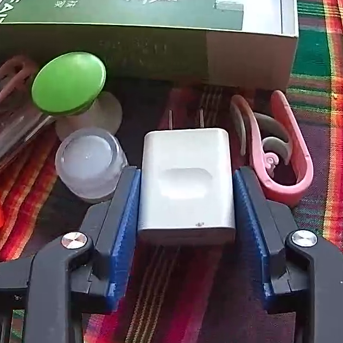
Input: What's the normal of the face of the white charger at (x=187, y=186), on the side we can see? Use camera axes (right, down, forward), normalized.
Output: [-0.11, -0.49, -0.86]
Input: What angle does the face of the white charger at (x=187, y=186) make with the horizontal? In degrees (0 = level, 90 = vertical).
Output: 4°
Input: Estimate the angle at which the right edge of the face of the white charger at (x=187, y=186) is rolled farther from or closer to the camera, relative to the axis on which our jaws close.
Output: 5° closer
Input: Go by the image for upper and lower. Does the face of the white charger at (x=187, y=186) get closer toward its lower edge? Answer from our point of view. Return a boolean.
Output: True
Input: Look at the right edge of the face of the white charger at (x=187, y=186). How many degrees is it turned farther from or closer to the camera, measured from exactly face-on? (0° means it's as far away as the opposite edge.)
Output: 4° closer
